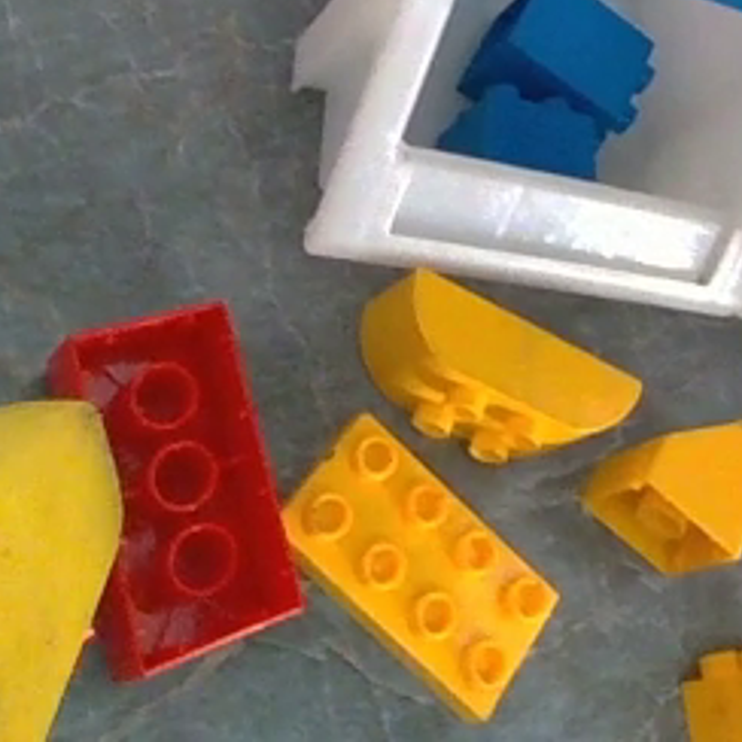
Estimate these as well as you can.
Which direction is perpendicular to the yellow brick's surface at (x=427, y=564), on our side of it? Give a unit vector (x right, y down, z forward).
x=0.38, y=-0.21, z=-0.90

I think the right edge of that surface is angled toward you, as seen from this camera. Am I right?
No

